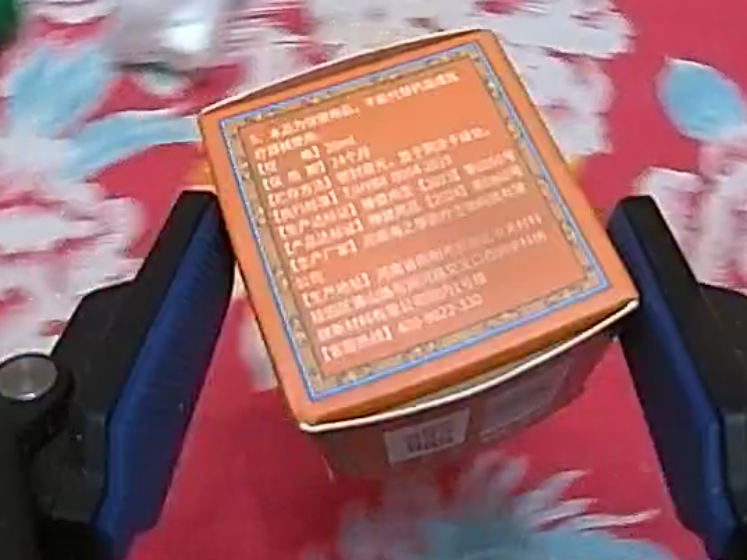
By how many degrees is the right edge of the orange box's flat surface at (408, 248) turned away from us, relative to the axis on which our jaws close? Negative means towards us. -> -1
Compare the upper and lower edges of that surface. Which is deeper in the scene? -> the upper edge
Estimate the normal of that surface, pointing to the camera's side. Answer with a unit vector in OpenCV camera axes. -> [-0.06, -0.39, -0.92]
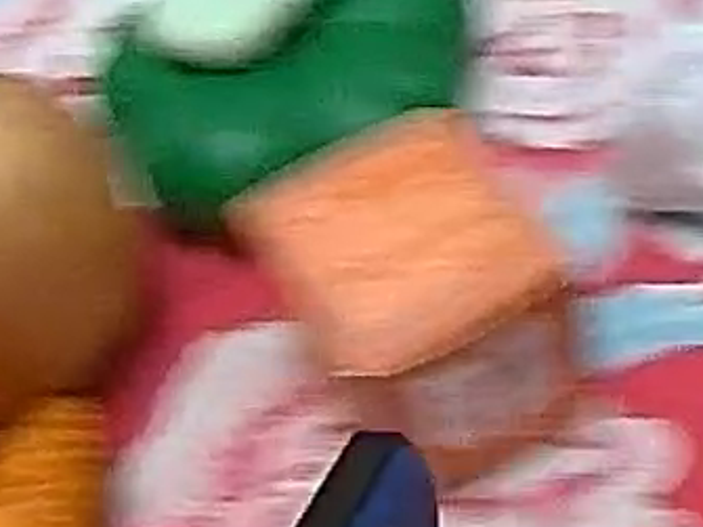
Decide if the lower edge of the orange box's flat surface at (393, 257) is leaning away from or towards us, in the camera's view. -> towards us
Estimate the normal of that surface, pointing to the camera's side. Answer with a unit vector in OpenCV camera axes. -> [-0.17, -0.63, -0.76]
